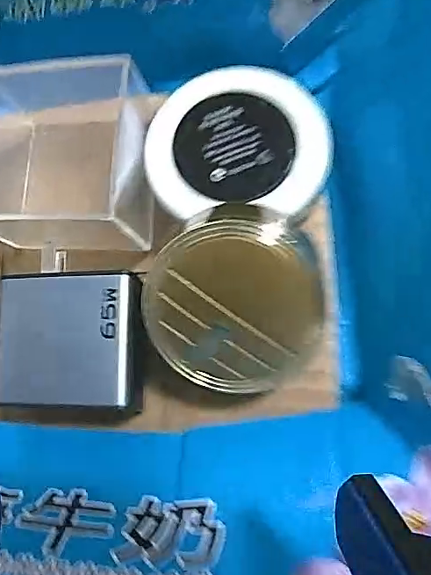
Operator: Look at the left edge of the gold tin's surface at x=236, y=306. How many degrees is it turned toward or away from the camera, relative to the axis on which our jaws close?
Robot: 11 degrees away.
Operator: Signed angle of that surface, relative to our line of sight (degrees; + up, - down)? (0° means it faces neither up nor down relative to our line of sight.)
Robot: -19
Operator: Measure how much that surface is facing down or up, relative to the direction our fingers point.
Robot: 7 degrees down.
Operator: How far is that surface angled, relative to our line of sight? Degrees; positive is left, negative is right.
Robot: 5
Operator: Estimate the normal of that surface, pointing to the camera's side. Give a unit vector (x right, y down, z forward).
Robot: x=-0.11, y=0.29, z=-0.95
